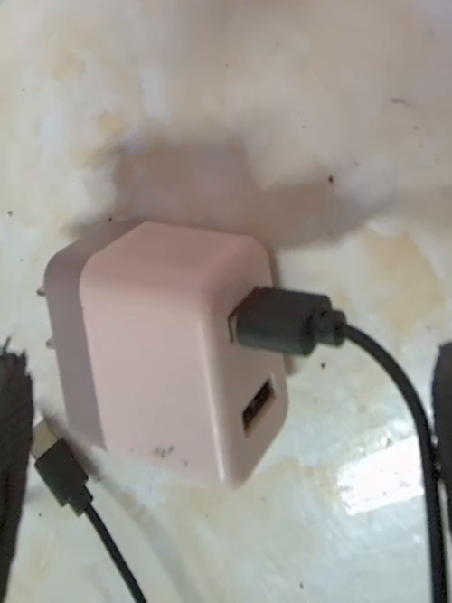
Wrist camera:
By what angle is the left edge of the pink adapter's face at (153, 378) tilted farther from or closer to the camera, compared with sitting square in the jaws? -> Farther by 26°.
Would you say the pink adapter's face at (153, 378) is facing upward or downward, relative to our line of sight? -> Down.
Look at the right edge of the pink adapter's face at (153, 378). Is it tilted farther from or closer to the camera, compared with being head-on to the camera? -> Closer.
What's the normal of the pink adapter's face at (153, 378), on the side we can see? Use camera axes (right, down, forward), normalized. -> [-0.45, 0.46, -0.76]
